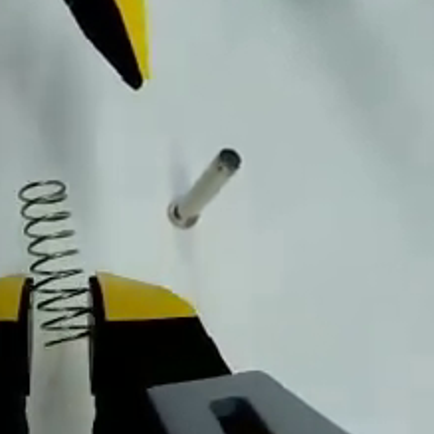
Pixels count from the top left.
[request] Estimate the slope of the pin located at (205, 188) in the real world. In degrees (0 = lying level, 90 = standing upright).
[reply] 89 deg
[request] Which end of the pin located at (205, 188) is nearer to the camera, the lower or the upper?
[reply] the upper end
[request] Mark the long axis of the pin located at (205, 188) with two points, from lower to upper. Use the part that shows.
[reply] (172, 224) and (236, 151)
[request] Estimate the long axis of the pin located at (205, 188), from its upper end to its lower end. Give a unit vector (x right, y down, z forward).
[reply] (-0.43, 0.39, 0.81)
